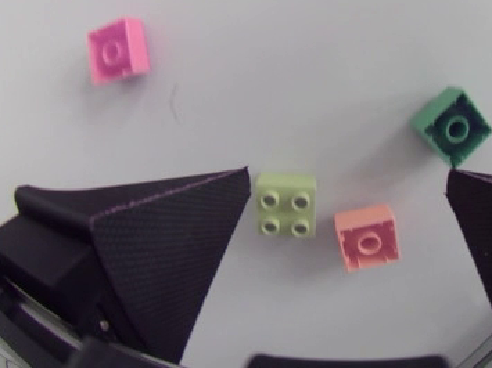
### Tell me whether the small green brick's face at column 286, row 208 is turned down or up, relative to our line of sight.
down

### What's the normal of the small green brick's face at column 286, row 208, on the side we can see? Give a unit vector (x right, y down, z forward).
(-0.21, 0.32, -0.92)

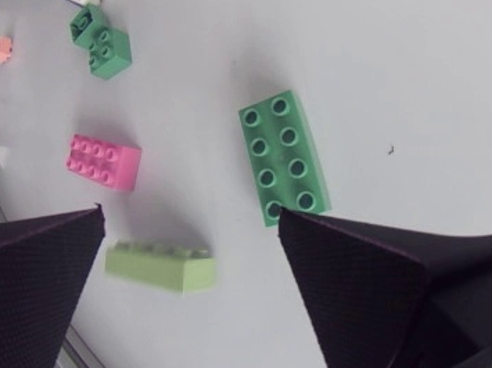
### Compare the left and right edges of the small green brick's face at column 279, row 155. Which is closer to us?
right

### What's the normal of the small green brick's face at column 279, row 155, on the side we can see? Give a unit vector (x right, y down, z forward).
(-0.41, -0.05, -0.91)

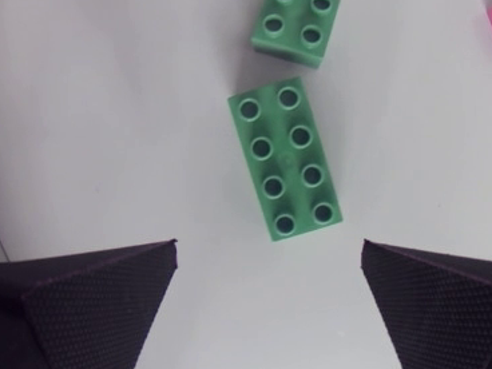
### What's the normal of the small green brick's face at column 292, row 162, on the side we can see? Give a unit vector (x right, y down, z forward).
(-0.11, 0.13, -0.99)

